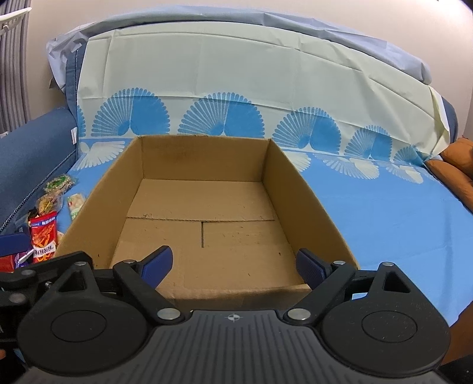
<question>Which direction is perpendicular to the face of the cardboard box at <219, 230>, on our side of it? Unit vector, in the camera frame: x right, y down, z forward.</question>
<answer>[0.08, -0.83, -0.56]</answer>
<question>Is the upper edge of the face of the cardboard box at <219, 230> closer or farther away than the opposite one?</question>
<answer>Farther away</answer>
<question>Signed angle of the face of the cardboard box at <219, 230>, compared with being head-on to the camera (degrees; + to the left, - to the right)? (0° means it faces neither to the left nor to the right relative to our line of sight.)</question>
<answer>-2</answer>
